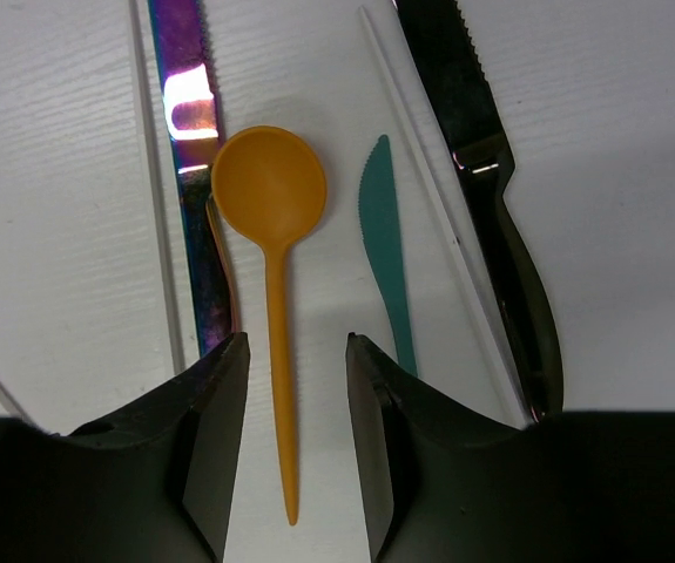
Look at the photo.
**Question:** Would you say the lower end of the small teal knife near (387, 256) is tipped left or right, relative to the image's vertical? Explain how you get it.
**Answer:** Ends: lower (407, 374); upper (366, 138)
Result: right

